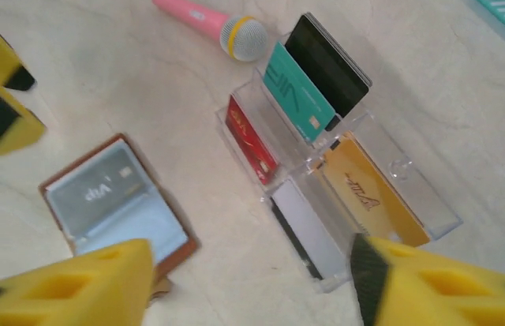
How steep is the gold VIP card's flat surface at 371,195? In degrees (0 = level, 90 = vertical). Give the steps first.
Normal (right, down, forward): (-0.80, 0.29, -0.52)
Up: (-0.05, -0.31, -0.95)
Result: 64 degrees
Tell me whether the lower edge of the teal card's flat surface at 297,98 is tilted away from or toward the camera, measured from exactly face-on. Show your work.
Normal (right, down, forward): (-0.83, 0.34, -0.44)
Result: away from the camera
